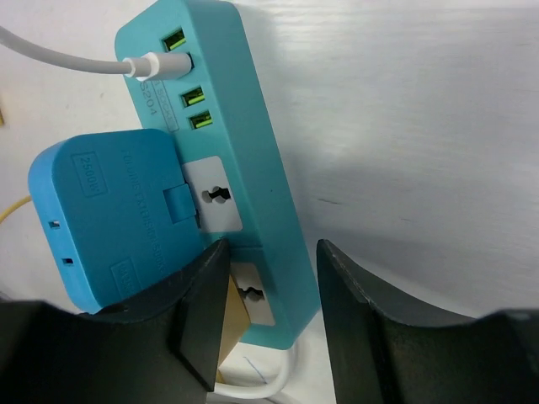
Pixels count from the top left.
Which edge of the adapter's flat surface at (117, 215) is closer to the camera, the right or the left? left
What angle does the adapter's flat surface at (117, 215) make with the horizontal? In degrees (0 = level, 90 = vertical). 89 degrees
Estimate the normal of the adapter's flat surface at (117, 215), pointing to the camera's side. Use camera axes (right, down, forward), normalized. [0.81, -0.11, -0.57]
